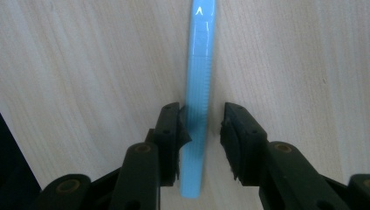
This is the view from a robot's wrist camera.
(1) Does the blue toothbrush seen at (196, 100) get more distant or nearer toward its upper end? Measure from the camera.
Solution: nearer
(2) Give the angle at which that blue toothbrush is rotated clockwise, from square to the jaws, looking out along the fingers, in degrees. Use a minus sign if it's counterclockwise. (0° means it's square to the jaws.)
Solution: 2
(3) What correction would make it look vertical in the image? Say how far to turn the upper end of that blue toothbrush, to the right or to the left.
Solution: turn it to the left by 3°
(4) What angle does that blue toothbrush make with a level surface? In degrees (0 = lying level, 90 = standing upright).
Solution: 0°
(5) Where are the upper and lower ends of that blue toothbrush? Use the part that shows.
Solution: (203, 0) and (190, 197)
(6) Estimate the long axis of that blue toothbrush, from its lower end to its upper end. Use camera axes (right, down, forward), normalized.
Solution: x=0.05, y=-0.97, z=-0.23
